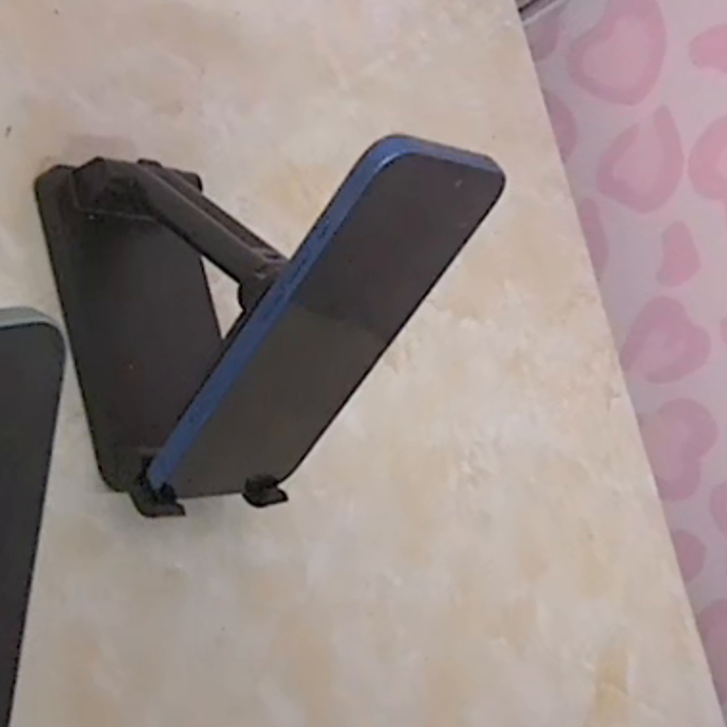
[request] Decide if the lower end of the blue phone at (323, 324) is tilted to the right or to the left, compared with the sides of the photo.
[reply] to the left
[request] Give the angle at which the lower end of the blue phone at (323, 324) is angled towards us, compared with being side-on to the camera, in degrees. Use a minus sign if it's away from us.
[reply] -24
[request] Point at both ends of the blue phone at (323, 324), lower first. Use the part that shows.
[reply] (181, 512) and (464, 135)
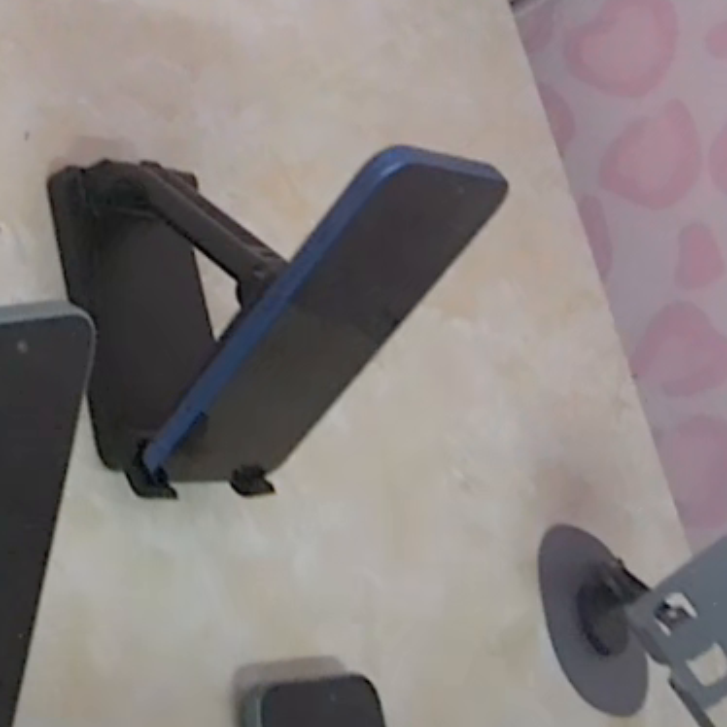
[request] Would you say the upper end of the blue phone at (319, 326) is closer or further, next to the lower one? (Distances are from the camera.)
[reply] closer
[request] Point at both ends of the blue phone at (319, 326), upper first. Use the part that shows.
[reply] (470, 147) and (172, 499)
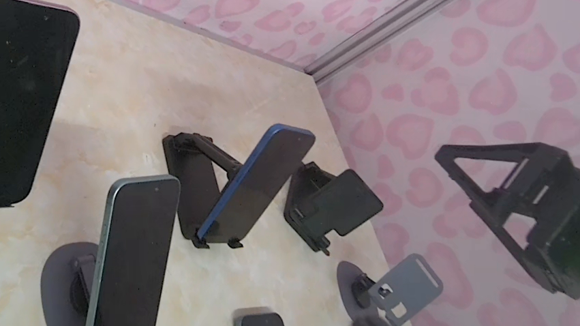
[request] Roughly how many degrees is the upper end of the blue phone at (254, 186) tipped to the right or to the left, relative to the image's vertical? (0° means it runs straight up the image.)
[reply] to the right by 36 degrees
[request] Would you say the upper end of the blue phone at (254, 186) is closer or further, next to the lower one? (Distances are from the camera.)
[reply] closer
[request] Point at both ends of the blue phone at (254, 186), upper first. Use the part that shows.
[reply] (299, 123) and (210, 248)
